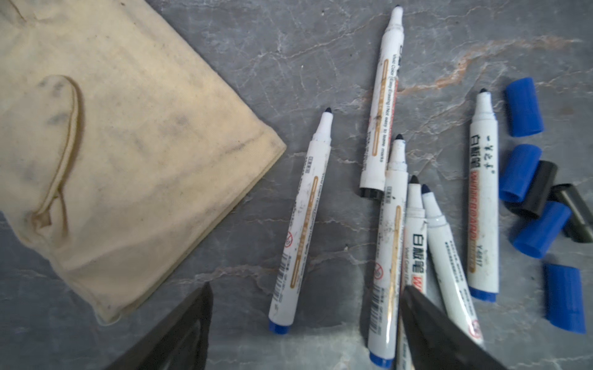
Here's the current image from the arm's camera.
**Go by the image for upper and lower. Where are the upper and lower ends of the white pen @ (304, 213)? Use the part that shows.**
(328, 107) and (277, 333)

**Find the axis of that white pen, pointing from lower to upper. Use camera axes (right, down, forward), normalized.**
(0.24, -0.97, 0.05)

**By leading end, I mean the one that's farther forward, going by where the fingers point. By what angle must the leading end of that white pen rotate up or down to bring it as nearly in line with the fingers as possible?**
Turn it 59° down

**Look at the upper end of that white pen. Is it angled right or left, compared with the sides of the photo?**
Right

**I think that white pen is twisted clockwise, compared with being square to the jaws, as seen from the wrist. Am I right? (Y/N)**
Y

